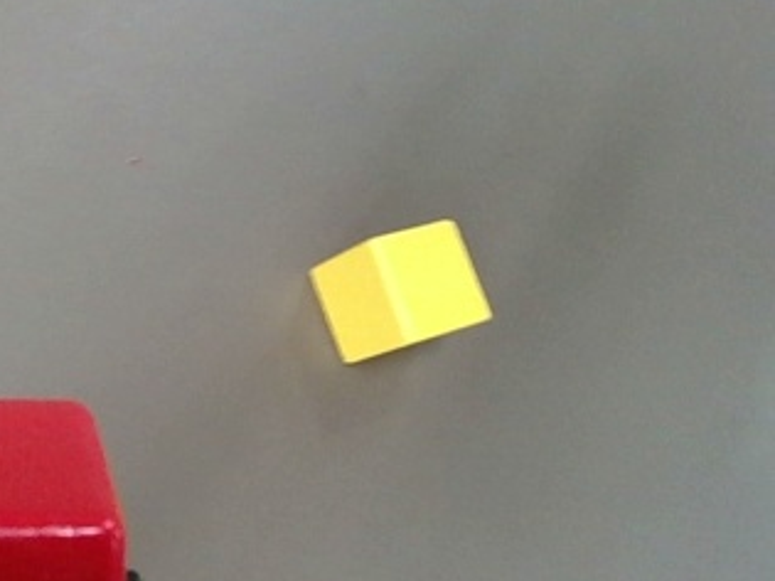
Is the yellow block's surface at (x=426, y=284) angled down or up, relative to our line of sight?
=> up
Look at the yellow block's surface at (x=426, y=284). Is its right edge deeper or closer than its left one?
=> deeper
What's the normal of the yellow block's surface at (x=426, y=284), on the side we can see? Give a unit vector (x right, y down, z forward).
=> x=0.57, y=-0.25, z=-0.78
